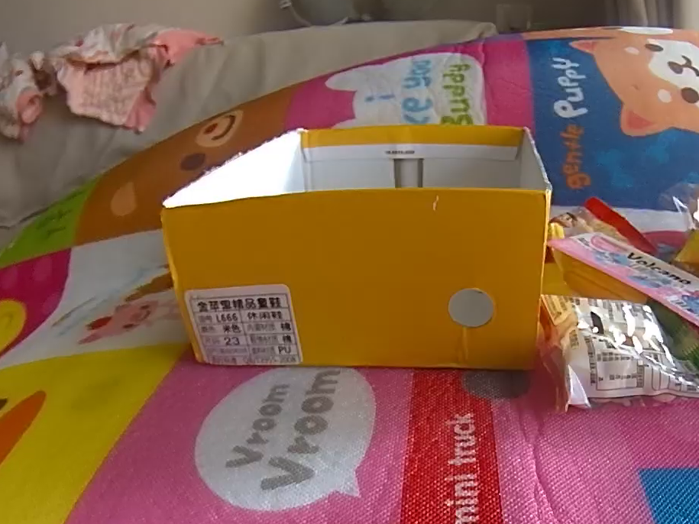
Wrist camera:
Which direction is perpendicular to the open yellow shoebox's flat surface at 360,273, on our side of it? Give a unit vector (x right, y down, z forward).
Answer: x=-0.20, y=0.38, z=-0.90
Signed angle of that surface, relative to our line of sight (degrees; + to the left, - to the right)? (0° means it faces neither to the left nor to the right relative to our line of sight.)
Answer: 12
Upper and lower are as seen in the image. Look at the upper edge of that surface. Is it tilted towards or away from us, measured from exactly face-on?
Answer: Towards
